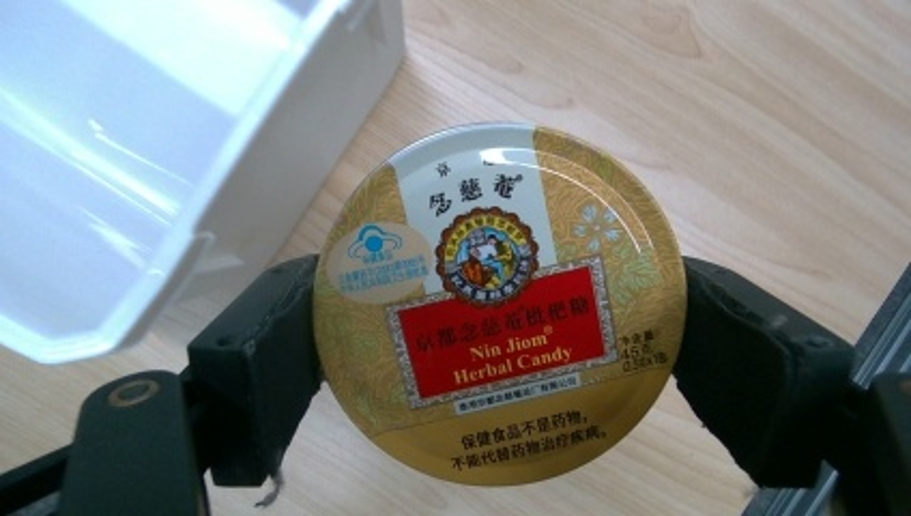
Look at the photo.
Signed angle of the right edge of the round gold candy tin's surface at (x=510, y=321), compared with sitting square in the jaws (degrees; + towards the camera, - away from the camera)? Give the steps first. Normal (right, down, forward): x=0.04, y=0.17, z=-0.99
Line between the fingertips: x=1.00, y=0.01, z=0.01
Result: -2
